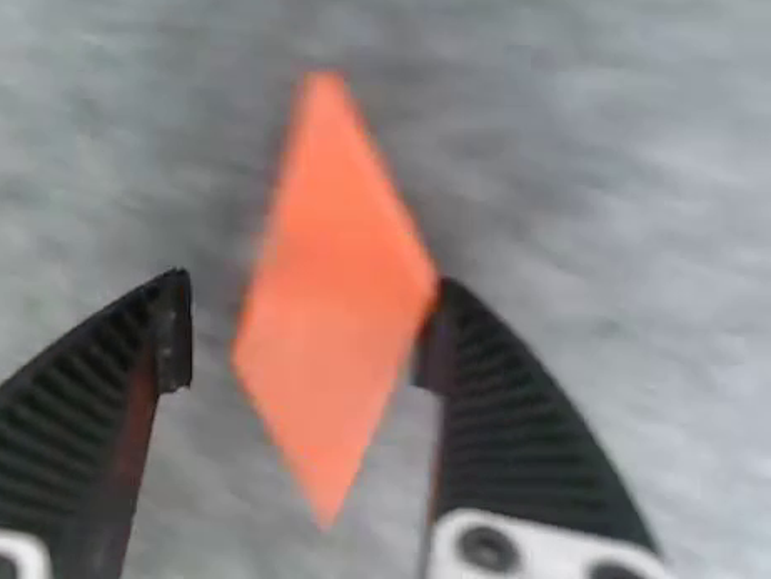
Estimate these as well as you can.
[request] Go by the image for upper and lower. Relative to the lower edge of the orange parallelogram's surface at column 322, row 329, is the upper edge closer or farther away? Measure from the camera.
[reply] closer
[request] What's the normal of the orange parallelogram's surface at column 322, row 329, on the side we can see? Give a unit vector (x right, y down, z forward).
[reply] [0.06, 0.47, -0.88]
